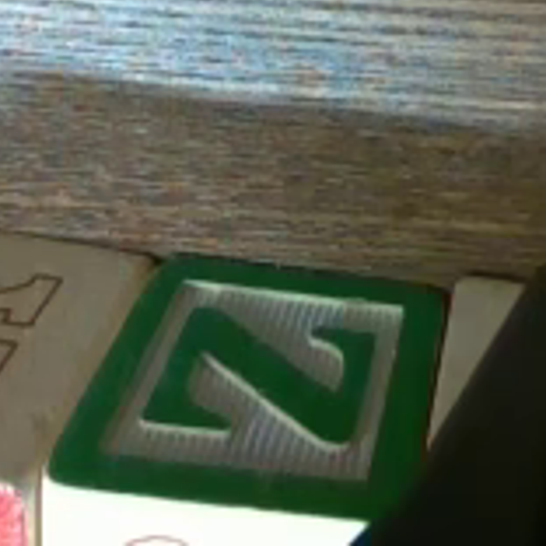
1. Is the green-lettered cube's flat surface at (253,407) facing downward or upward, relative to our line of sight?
up
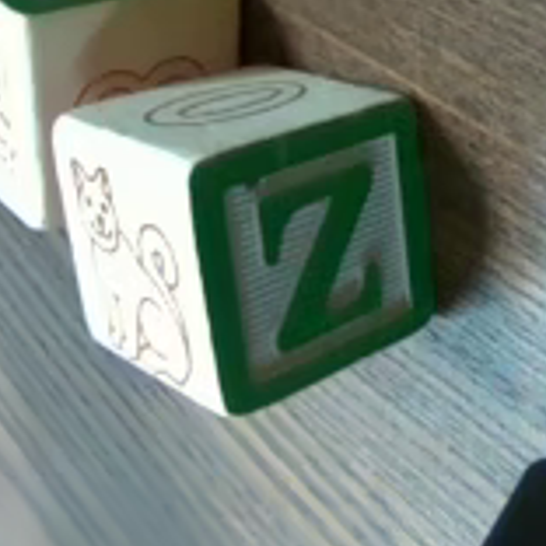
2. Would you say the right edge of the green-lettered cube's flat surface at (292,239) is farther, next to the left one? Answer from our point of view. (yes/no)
yes
